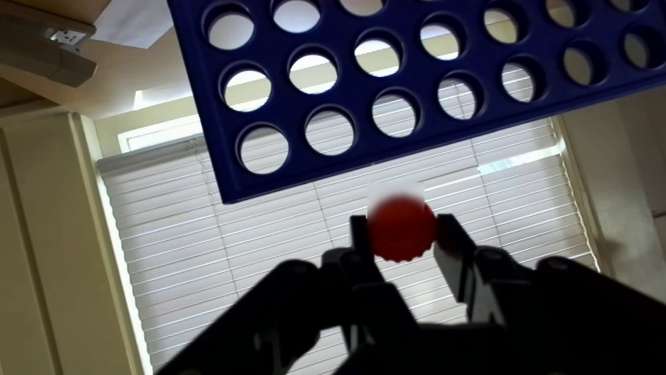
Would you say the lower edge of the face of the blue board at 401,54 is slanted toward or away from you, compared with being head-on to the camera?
Toward me.

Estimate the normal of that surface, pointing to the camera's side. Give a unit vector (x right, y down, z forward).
x=0.06, y=-0.07, z=-1.00

